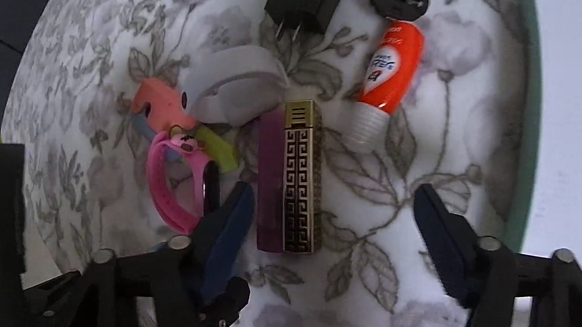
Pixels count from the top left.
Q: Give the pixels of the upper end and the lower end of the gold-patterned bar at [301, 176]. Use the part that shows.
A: [303, 99] and [301, 253]
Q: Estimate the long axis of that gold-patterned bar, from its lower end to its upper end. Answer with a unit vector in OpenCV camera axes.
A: [0.03, -0.99, 0.12]
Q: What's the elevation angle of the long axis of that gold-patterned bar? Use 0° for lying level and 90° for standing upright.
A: 0°
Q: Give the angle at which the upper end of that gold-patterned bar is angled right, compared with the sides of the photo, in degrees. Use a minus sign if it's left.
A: 1
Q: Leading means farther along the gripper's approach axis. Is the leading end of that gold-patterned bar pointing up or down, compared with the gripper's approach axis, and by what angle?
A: up by 58°
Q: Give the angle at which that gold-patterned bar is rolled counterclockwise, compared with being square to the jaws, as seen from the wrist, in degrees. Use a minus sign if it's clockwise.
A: 0
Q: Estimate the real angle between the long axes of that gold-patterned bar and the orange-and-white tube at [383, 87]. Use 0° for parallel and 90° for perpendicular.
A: 26°
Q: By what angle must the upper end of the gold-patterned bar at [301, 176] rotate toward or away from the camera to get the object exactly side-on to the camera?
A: turn it toward the camera by 4°
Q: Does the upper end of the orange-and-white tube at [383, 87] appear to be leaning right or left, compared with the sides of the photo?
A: right
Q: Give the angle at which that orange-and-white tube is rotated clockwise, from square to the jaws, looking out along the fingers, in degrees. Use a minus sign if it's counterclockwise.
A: 24
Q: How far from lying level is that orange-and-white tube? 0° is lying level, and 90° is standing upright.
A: 6°
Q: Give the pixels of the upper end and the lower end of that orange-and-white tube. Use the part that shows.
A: [409, 22] and [356, 152]
